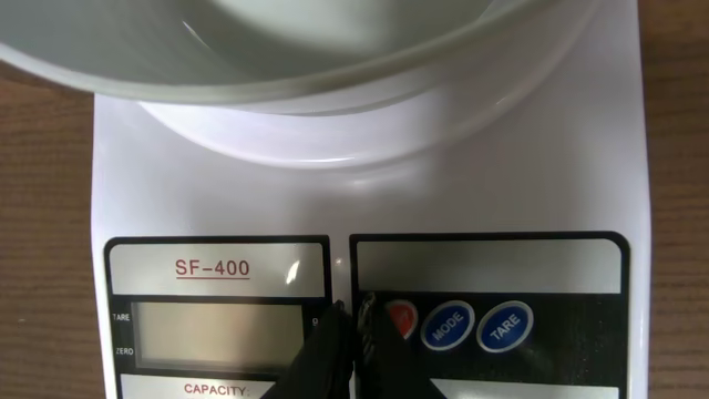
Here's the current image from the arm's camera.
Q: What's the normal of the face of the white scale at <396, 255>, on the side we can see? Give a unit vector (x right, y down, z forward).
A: [-0.15, 0.04, -0.99]
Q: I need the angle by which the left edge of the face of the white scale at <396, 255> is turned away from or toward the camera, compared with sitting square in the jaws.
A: 8 degrees away from the camera.
